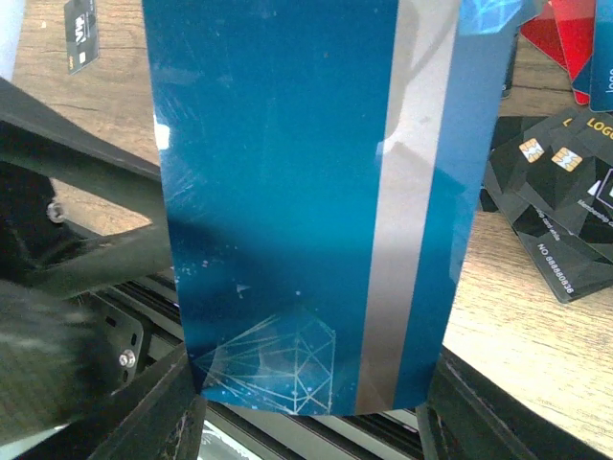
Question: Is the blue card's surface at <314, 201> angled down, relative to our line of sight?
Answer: Yep

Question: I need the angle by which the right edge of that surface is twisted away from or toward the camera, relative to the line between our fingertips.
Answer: Toward by 1°

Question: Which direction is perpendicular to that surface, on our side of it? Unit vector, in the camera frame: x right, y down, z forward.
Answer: (-0.02, 0.40, -0.92)

